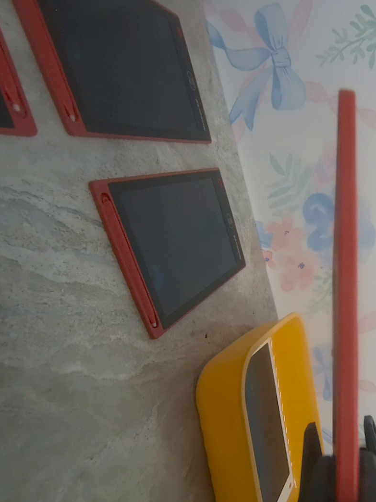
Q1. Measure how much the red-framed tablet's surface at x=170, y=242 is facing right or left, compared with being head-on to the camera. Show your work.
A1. Normal (right, down, forward): [0.82, -0.15, -0.56]
Result: 53° right

